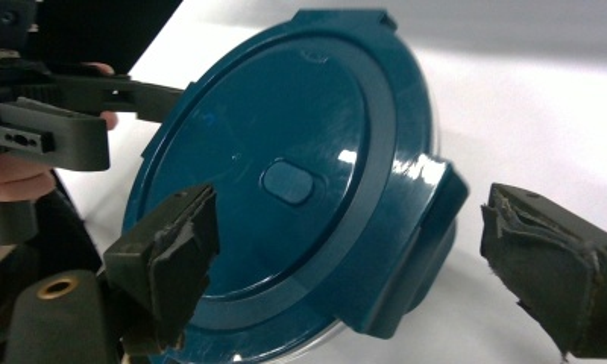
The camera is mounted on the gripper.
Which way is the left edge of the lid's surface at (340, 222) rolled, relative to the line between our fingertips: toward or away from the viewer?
Away
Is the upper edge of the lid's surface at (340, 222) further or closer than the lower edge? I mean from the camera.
Further
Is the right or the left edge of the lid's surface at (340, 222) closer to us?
Right
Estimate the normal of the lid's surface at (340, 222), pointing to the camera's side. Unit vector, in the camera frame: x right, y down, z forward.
(-0.54, -0.37, -0.75)
